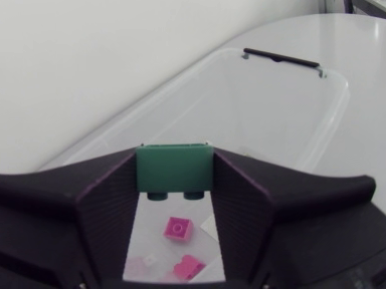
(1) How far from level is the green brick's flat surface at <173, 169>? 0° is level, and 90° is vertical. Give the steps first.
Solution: Normal (right, down, forward): x=0.07, y=0.12, z=-0.99
Up: x=-0.25, y=-0.64, z=-0.72
Result: 52 degrees.
